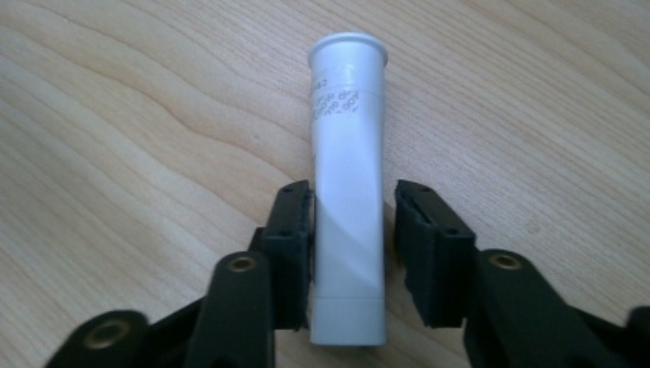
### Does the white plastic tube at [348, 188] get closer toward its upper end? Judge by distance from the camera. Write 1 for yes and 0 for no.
0

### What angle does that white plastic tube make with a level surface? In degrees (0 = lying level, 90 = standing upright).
3°

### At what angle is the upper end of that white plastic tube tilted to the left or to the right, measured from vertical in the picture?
0°

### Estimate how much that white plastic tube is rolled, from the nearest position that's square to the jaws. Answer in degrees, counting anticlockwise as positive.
0

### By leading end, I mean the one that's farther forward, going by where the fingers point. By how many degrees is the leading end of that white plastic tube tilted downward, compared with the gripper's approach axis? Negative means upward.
-61

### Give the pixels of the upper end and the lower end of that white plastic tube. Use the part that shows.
[347, 32] and [349, 345]

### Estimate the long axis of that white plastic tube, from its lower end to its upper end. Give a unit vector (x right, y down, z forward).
x=0.01, y=-0.98, z=0.19

